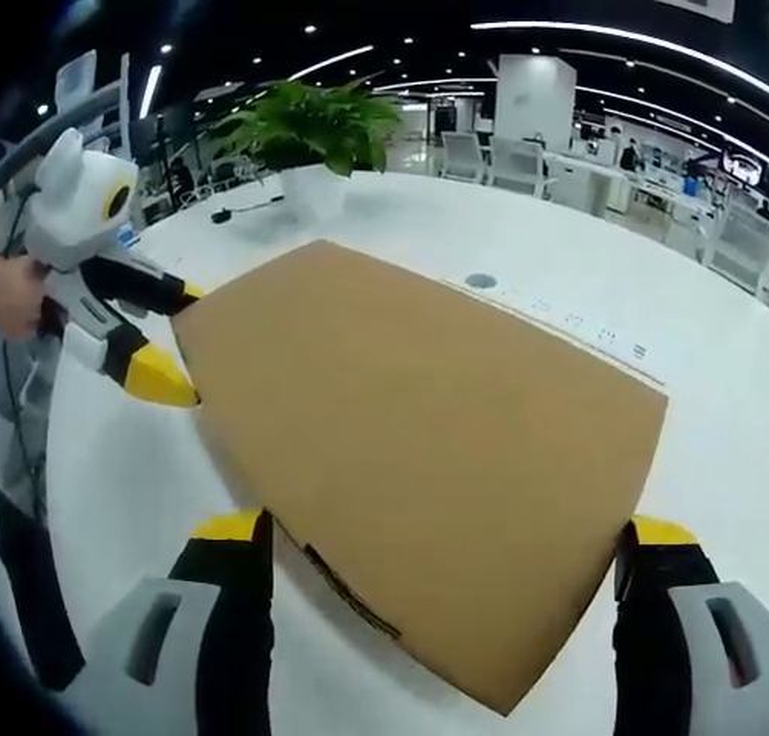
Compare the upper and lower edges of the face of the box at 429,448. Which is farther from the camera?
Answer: the upper edge
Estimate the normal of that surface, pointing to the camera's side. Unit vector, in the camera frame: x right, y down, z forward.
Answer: x=-0.14, y=-0.71, z=-0.69
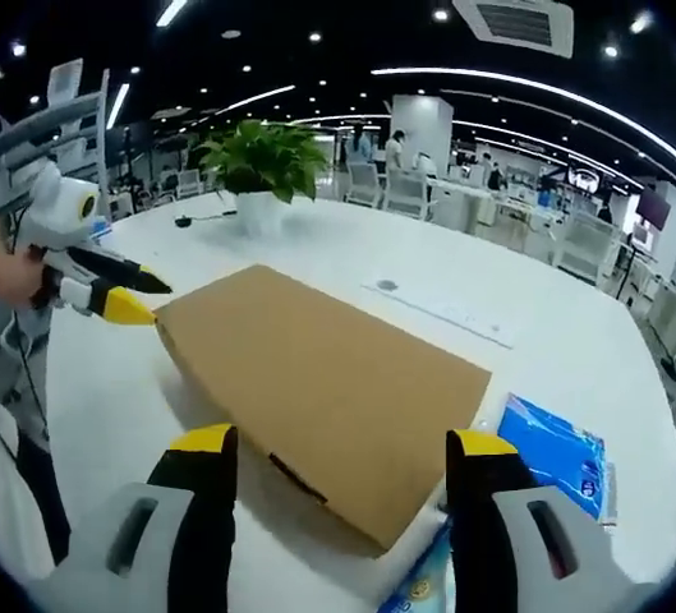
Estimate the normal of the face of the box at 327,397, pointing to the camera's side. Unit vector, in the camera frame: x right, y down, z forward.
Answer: x=0.04, y=-0.85, z=-0.53
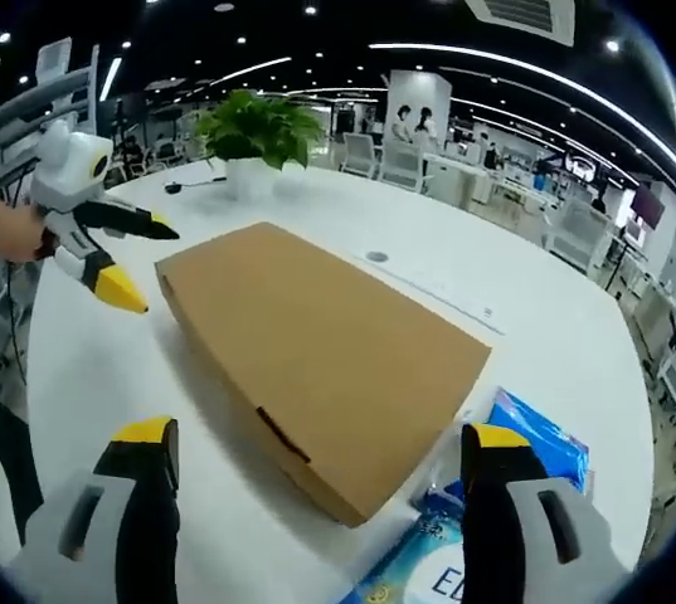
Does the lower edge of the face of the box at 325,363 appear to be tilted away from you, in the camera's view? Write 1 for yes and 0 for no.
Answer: 0
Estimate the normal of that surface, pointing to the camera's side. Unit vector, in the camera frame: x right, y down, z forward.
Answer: x=0.09, y=-0.79, z=-0.61
